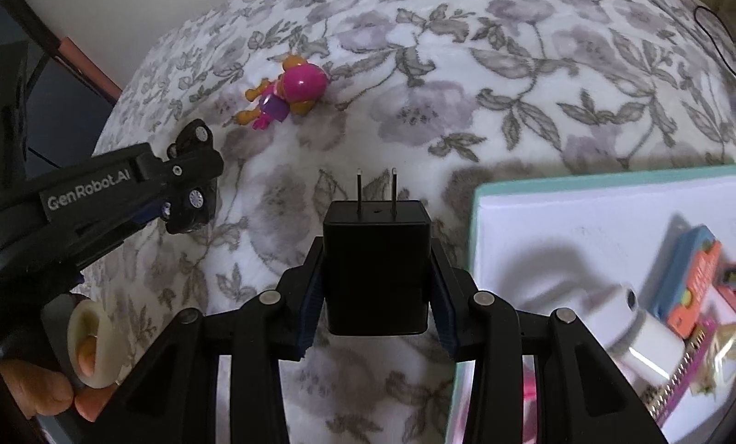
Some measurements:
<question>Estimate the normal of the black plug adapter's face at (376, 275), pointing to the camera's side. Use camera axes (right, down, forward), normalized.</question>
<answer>[-0.07, 0.31, -0.95]</answer>
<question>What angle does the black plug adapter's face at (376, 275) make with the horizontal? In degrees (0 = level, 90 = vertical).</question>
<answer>35°.</answer>
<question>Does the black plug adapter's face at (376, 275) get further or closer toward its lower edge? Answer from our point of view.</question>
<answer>Further.</answer>
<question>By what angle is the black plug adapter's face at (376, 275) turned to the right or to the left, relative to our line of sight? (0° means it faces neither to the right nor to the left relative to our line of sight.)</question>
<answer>2° to the left.</answer>
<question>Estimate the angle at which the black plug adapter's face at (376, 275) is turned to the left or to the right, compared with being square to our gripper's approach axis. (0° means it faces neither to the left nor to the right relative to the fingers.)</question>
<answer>3° to the left.</answer>
